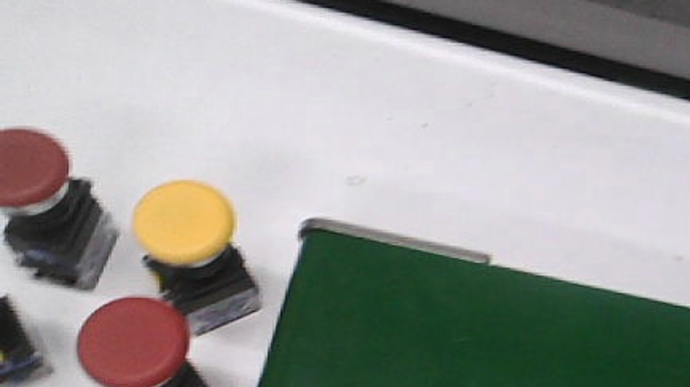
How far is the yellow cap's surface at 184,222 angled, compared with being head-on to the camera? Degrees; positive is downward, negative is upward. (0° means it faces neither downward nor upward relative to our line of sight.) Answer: -30
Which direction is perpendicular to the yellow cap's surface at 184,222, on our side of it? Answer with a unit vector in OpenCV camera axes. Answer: [-0.02, -0.53, -0.85]
